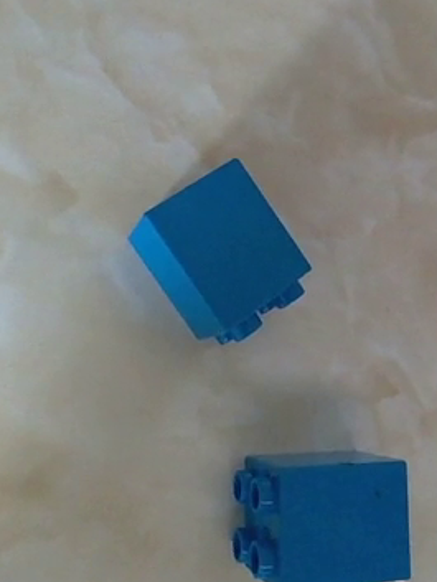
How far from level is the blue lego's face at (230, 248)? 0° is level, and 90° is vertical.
1 degree

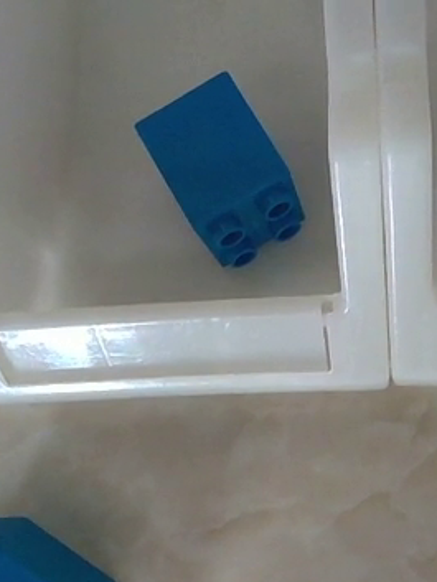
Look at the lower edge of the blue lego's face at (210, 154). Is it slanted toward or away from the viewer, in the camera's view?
toward the viewer

